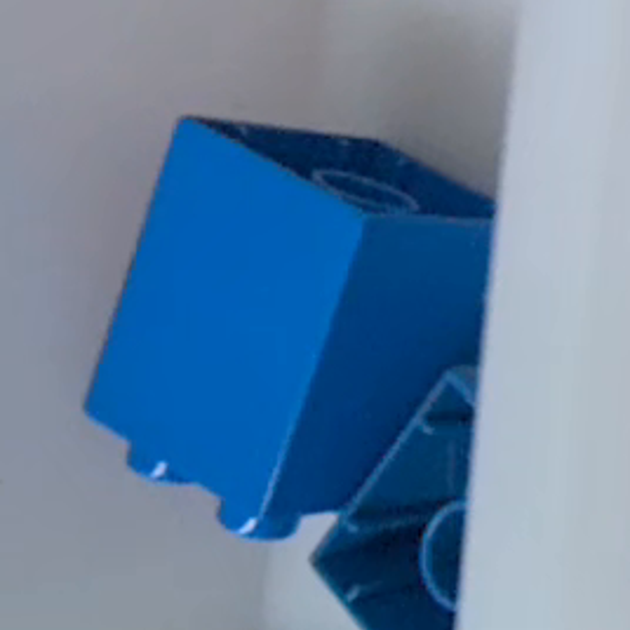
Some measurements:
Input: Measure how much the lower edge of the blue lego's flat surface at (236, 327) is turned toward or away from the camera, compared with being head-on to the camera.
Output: 0°
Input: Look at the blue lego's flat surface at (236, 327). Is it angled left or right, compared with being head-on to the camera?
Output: left
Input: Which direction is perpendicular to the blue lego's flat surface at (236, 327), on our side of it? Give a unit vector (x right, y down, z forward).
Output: [-0.70, 0.00, -0.71]
